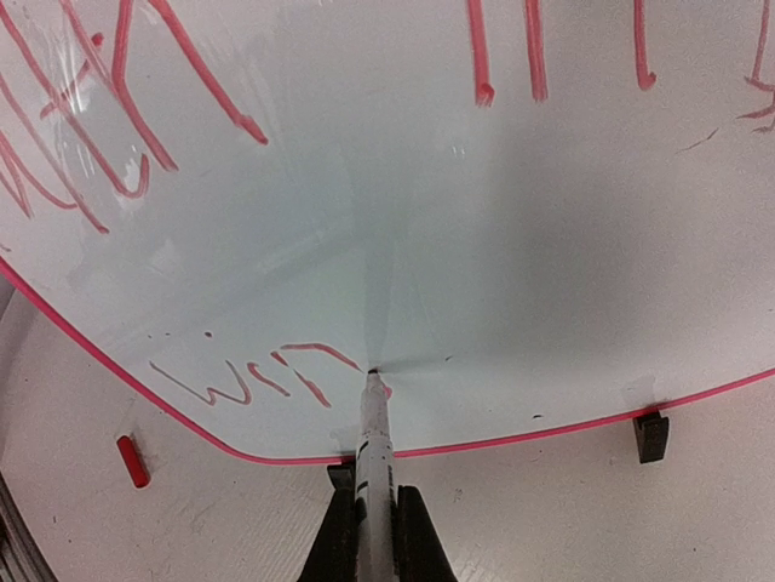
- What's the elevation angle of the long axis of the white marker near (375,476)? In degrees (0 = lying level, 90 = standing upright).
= 44 degrees
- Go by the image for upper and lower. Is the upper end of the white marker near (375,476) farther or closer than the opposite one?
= Farther
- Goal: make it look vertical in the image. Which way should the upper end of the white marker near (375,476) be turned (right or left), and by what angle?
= 0 degrees
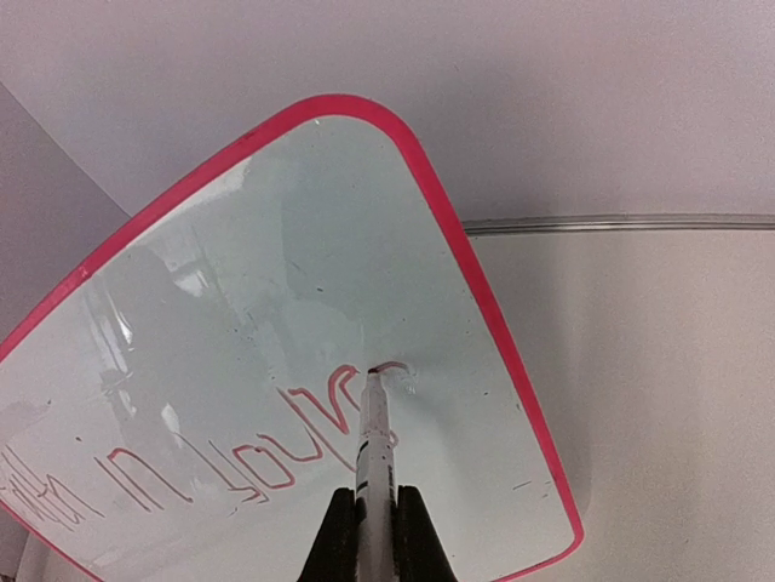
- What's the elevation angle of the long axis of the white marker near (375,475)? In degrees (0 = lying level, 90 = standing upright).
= 35 degrees
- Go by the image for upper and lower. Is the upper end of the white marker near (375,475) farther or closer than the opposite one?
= Farther
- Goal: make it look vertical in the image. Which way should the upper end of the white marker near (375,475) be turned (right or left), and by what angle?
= Turn it 1 degree right
